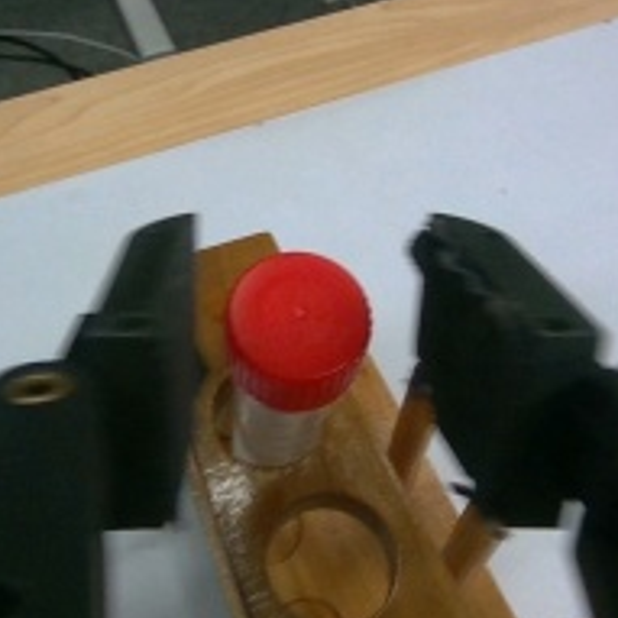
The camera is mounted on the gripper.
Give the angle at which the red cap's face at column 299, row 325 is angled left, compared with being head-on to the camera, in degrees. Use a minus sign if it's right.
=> -7
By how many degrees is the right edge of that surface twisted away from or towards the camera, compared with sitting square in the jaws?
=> Away by 3 degrees.
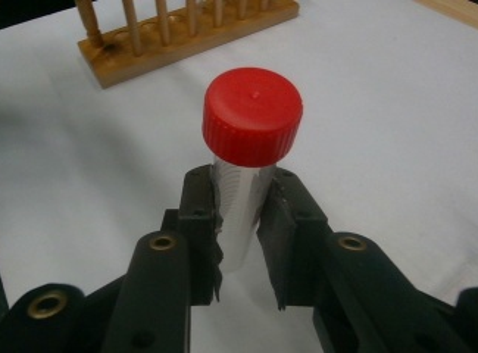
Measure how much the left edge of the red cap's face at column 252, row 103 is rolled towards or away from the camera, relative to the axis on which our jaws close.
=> 0 degrees.
